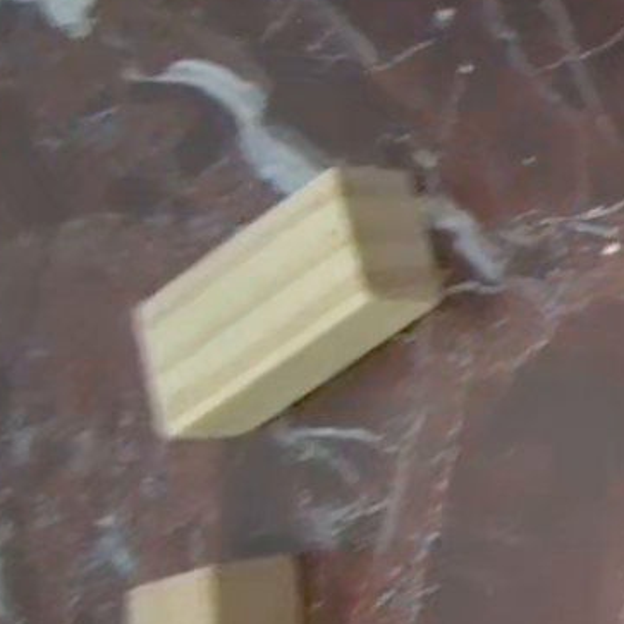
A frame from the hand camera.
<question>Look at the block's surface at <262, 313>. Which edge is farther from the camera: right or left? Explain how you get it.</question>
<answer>Normal (right, down, forward): (-0.86, -0.02, -0.52)
Result: Left.</answer>
